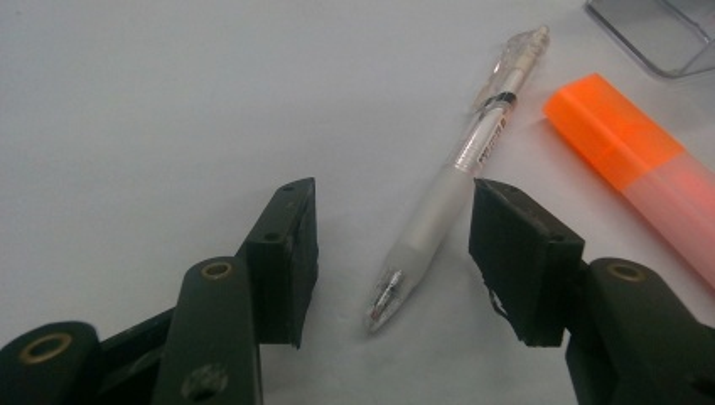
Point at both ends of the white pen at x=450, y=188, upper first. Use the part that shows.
x=538, y=24 and x=372, y=332
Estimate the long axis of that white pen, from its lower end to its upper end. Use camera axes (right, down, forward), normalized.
(0.50, -0.74, 0.45)
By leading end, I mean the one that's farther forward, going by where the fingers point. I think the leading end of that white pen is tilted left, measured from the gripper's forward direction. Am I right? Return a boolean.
False
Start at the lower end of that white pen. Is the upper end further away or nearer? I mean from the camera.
Further away.
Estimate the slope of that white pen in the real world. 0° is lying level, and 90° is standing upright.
0 degrees.
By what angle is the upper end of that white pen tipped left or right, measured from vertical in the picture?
Right by 28 degrees.
